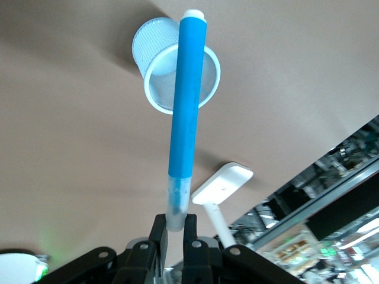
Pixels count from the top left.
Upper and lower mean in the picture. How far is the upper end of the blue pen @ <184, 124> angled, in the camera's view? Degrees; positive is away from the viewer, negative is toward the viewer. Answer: -12
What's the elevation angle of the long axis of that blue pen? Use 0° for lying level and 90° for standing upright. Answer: 29 degrees.
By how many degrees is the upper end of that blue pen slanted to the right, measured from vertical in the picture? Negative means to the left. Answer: 5
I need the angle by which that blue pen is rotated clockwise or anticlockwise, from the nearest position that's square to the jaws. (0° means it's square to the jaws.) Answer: Clockwise by 6 degrees.
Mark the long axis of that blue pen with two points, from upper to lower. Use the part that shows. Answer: <193, 9> and <175, 231>
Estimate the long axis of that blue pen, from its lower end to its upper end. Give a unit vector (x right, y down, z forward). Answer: [0.09, -0.97, -0.24]
